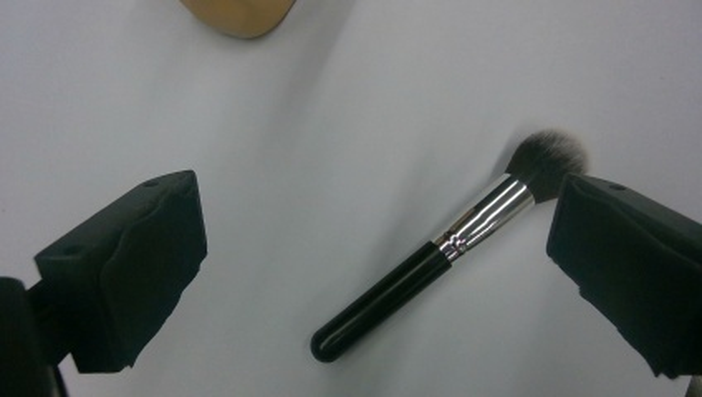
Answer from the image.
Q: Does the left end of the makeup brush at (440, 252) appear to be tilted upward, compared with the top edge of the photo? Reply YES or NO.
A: NO
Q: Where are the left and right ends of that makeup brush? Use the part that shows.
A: (312, 353) and (578, 143)
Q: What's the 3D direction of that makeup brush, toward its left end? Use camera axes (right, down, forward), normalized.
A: (-0.78, 0.63, 0.04)
